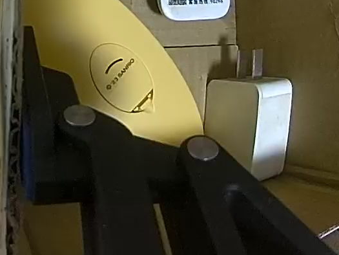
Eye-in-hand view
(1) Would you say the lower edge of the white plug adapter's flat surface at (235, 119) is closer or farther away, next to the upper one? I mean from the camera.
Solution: farther away
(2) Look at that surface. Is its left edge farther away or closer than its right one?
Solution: farther away
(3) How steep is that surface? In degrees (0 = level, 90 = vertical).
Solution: 83 degrees
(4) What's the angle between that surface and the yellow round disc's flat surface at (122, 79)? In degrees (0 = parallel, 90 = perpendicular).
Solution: 87 degrees
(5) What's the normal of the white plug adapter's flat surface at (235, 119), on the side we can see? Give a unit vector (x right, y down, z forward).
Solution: x=-0.85, y=0.08, z=-0.53
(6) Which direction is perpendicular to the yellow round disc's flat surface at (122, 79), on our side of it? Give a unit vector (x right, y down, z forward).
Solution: x=0.48, y=0.13, z=-0.87
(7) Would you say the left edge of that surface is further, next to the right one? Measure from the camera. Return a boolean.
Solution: false
